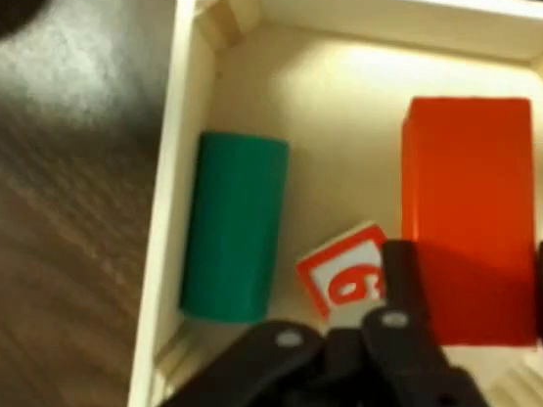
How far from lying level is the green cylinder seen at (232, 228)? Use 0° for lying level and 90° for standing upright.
1 degree
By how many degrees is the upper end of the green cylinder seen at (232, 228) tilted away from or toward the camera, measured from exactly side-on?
Toward by 6 degrees
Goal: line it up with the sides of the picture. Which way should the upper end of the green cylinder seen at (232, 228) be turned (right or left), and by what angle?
Turn it left by 5 degrees
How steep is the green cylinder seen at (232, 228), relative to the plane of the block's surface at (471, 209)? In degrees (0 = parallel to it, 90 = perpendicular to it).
6 degrees
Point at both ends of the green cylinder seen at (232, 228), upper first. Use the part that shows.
(240, 134) and (225, 322)
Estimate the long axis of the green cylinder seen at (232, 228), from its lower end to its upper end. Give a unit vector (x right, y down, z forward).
x=0.08, y=-0.99, z=-0.06
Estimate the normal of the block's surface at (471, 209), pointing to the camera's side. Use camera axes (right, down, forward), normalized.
x=-0.13, y=-0.06, z=-0.99
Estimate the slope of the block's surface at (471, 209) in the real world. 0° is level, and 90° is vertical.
8 degrees
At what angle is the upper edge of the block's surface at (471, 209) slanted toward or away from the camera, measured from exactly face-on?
Away by 3 degrees
